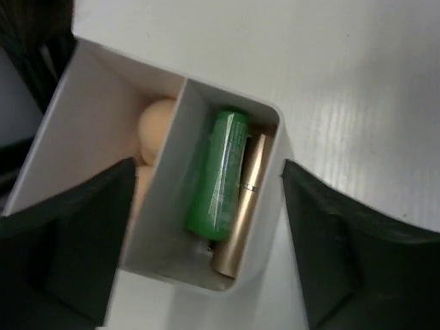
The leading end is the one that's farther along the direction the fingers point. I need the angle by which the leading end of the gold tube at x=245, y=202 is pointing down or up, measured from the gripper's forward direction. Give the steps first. Ends: upper x=263, y=133; lower x=226, y=275
Axis, lower to upper (right, down, forward): x=0.27, y=-0.95, z=0.13
Fingers: x=0.00, y=-0.83, z=0.55
Result: 25 degrees up
